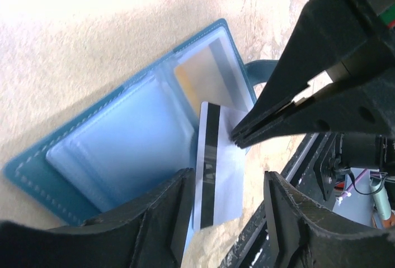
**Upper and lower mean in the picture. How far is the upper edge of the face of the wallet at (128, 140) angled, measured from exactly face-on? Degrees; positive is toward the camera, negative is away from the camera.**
1

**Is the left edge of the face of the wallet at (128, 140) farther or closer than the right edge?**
Closer.

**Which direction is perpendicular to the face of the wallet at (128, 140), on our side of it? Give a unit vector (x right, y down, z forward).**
[0.74, -0.01, -0.67]

